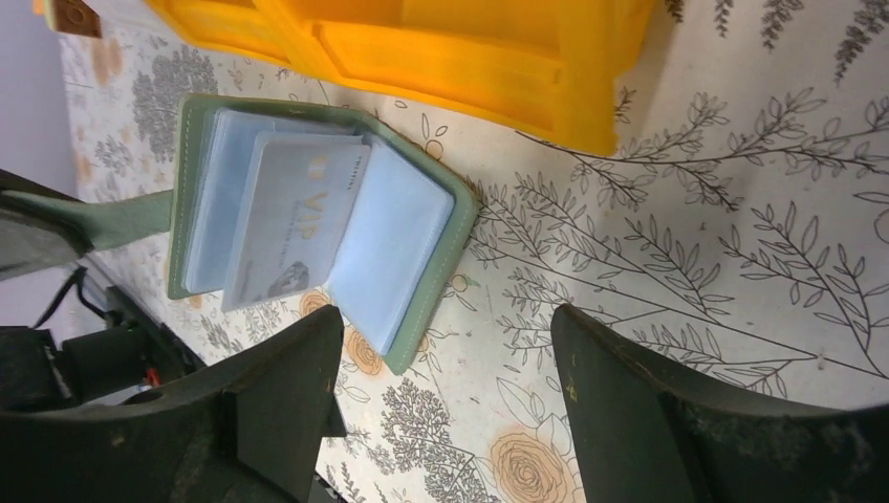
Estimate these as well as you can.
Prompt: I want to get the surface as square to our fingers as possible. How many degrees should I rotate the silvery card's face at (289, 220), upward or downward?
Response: turn it 4° upward

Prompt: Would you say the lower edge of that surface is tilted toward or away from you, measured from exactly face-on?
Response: away from me

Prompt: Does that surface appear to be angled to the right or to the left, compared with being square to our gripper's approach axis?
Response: to the right

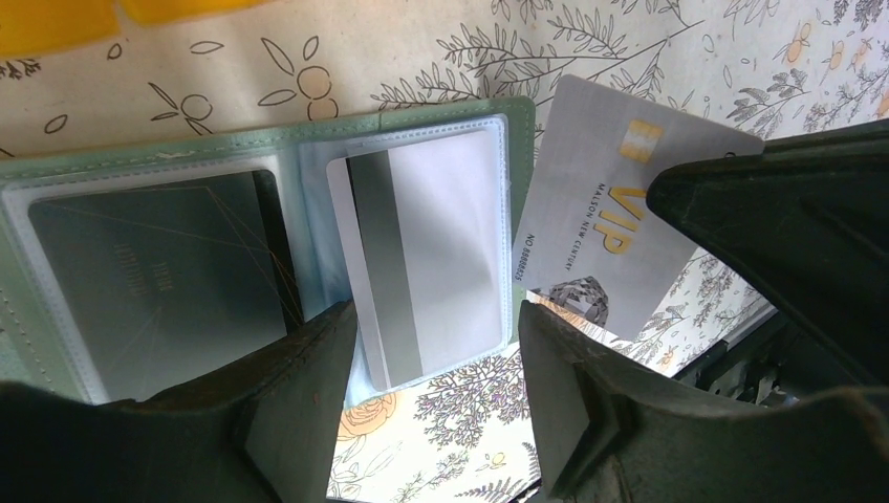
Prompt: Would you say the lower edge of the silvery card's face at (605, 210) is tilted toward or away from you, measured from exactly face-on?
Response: away from me

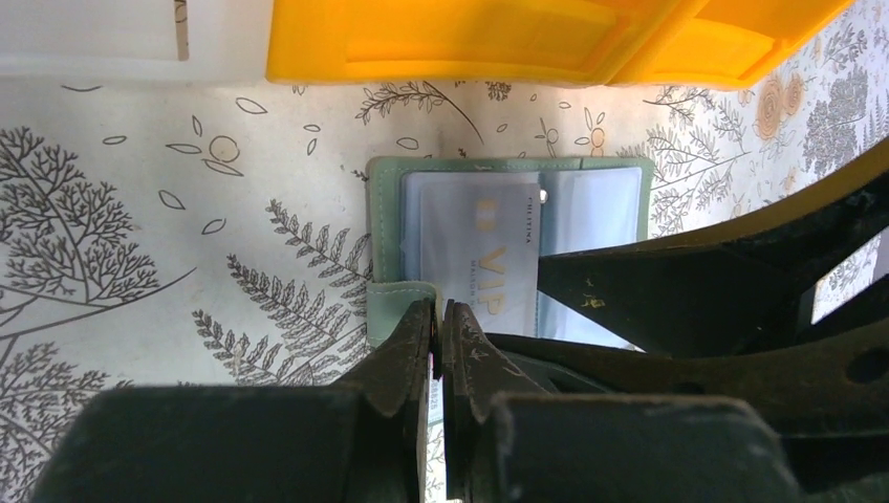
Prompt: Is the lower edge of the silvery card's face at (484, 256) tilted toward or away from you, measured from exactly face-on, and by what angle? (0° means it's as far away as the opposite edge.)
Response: 13° away from me

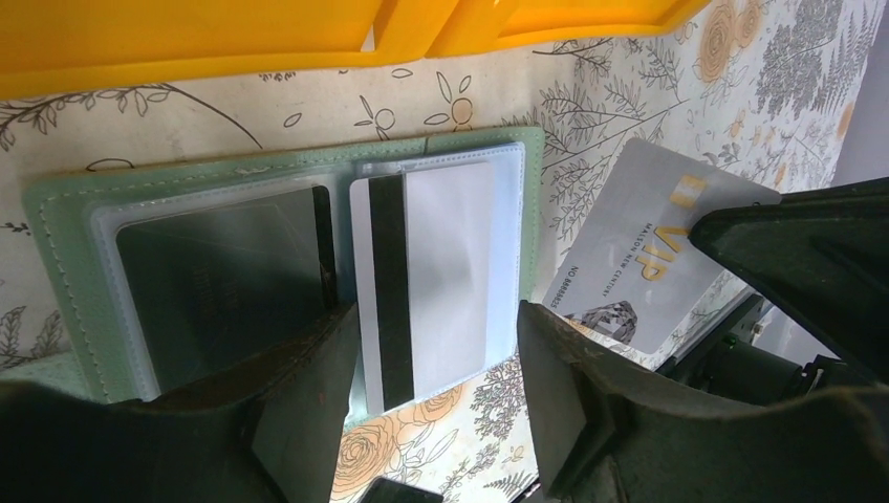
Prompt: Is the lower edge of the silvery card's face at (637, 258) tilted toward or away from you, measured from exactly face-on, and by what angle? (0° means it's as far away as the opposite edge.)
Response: 31° away from me

